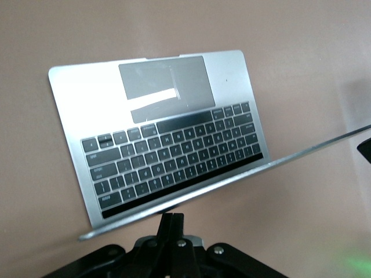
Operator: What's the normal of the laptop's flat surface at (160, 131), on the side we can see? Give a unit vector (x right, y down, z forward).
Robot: [0.42, -0.07, -0.91]
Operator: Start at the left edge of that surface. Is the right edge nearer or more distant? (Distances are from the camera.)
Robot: More distant.
